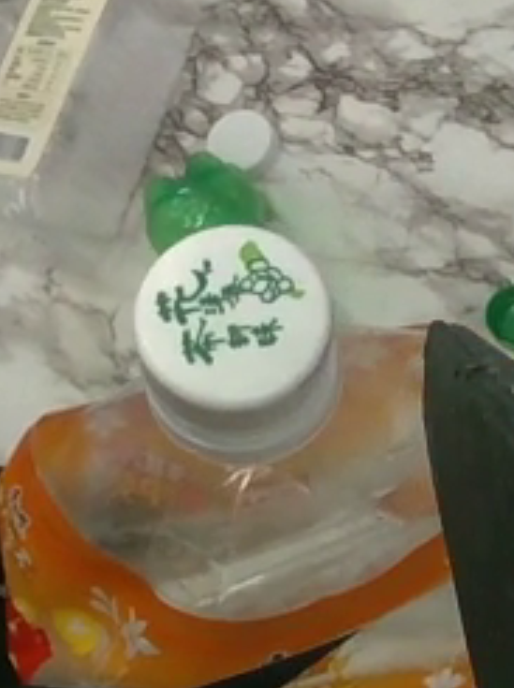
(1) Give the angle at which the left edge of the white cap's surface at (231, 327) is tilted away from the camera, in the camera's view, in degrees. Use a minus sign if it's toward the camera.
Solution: 3
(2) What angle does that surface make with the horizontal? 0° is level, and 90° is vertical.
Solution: 18°
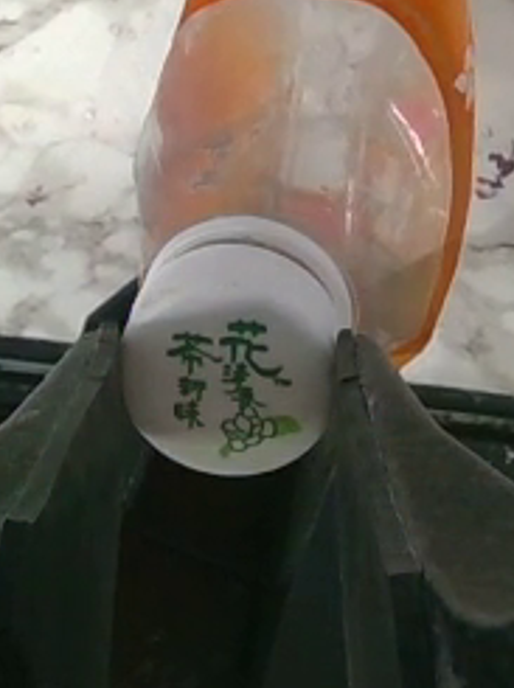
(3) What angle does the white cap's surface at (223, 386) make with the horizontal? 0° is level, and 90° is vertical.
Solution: 28°
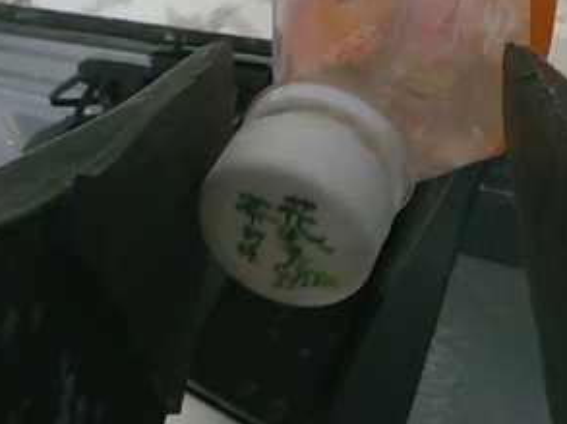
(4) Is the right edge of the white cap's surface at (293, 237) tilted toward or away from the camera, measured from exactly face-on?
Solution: toward
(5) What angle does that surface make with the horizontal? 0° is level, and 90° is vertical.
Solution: 16°
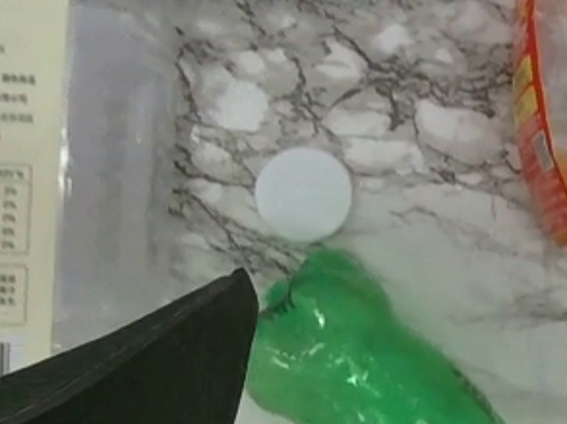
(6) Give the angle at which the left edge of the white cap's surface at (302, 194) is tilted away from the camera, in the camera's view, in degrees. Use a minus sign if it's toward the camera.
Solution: 3
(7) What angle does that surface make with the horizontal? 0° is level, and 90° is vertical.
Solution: 1°
